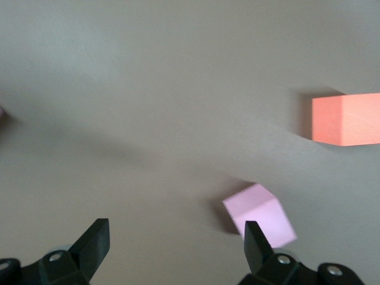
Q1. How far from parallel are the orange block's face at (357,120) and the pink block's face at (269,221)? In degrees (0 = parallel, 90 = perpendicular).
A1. 2°

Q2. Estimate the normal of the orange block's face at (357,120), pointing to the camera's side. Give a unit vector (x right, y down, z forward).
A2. (0.06, 0.16, -0.99)

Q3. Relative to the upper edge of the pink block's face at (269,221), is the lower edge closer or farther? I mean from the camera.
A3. farther

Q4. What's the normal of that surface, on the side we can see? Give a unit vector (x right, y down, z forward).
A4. (0.06, 0.13, -0.99)

